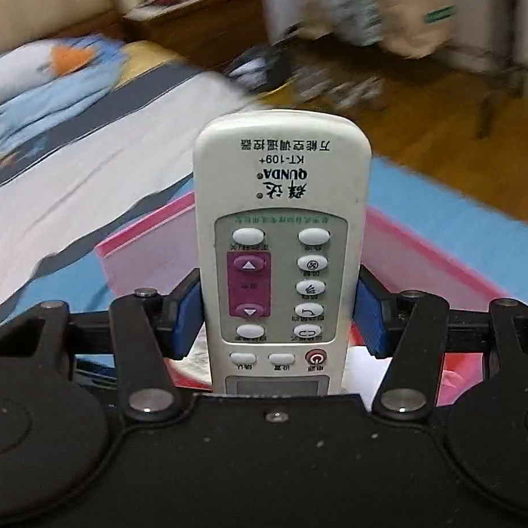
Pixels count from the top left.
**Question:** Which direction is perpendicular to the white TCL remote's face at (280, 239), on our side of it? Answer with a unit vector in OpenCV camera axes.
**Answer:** (0.00, 0.45, -0.89)

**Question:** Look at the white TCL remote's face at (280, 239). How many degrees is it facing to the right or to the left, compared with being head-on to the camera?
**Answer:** 2 degrees right

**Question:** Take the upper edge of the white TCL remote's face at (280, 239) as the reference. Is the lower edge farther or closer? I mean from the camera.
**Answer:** farther

